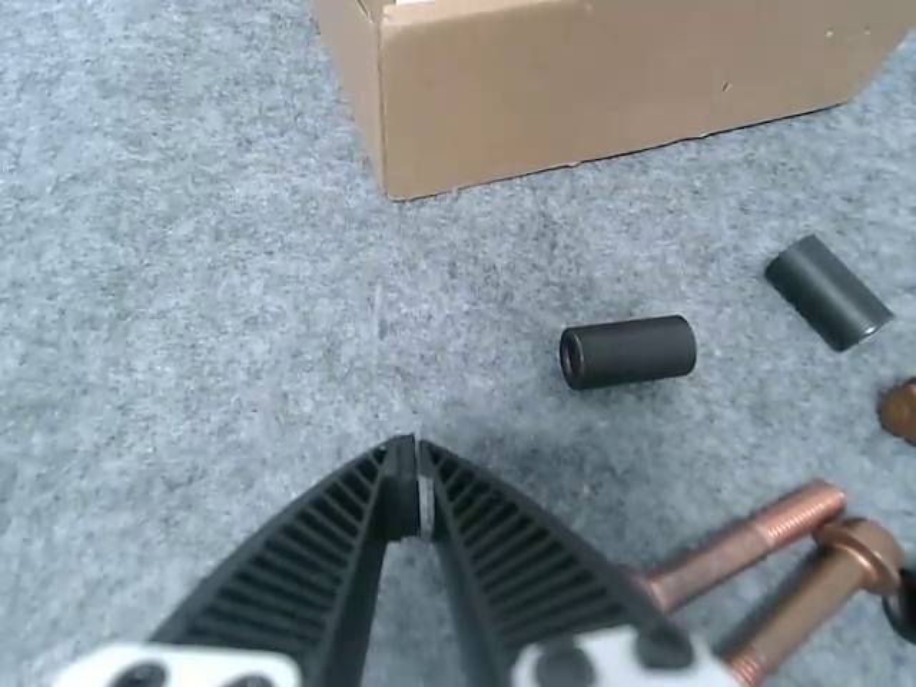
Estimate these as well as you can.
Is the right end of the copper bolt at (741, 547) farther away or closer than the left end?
Farther away
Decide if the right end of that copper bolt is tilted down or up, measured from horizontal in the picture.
Up
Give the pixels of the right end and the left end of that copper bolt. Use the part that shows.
(840, 491) and (648, 600)
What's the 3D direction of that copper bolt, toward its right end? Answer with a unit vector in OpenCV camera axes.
x=0.89, y=-0.32, z=0.32
